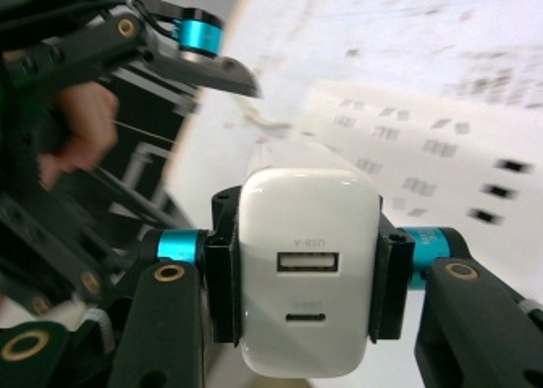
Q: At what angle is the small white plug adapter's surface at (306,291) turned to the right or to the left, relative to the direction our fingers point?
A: 3° to the left
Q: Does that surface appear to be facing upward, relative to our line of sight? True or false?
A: False
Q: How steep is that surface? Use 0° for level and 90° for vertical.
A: 58°
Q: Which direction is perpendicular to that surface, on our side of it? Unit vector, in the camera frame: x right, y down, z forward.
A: (0.00, 0.22, -0.98)
